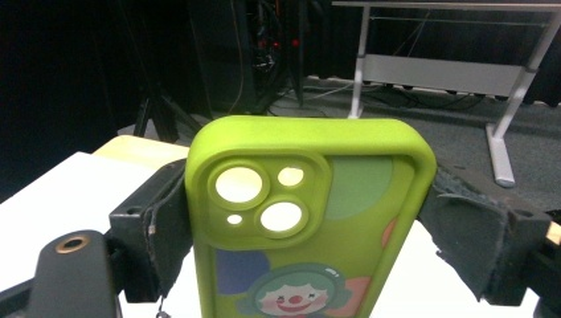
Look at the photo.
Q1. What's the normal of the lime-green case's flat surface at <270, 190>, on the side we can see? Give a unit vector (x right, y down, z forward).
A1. (0.13, 0.50, -0.85)

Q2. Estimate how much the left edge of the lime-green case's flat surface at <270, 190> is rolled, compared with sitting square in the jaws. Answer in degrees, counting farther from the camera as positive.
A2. -7

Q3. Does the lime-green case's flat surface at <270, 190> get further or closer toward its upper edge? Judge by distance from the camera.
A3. closer

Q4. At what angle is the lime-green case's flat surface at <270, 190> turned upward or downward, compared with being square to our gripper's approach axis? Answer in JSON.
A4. {"direction": "down", "degrees": 12}

